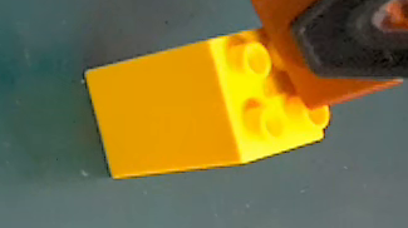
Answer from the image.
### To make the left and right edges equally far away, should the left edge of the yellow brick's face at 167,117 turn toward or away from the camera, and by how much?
Turn it 39 degrees toward the camera

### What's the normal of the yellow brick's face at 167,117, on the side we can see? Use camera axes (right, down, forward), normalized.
(-0.61, 0.16, -0.78)

